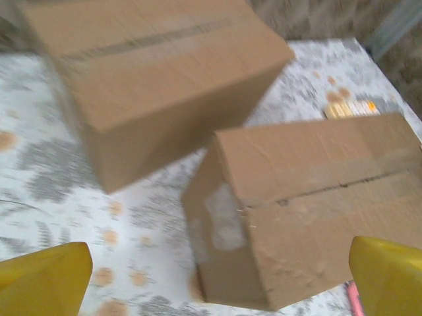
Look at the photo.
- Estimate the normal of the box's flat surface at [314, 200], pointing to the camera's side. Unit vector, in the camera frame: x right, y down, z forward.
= x=0.27, y=-0.42, z=-0.86
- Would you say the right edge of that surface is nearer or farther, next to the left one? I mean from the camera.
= Farther.
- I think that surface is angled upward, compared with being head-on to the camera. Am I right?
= Yes.
